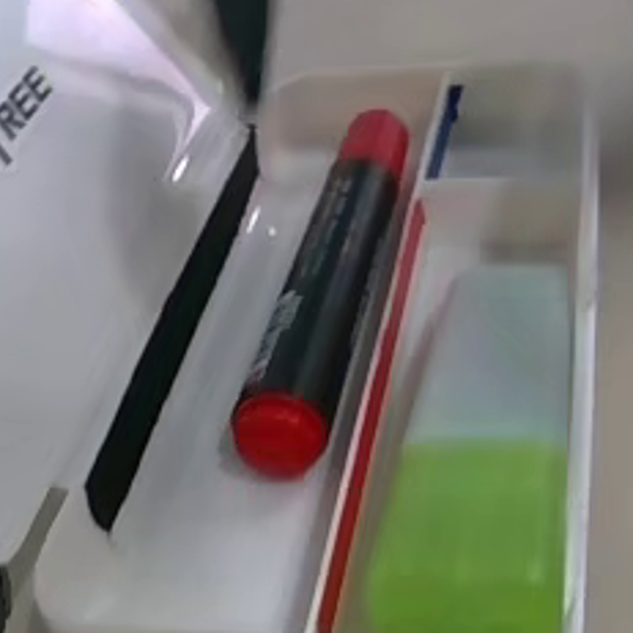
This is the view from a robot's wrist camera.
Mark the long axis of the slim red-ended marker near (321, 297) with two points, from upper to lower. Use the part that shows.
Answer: (384, 110) and (262, 473)
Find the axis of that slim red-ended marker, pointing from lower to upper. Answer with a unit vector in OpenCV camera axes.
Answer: x=0.19, y=-0.57, z=0.80
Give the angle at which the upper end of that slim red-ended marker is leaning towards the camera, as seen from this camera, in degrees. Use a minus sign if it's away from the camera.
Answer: -56
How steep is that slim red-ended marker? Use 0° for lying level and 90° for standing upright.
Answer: 2°.
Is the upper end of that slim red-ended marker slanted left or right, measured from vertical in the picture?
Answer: Right.
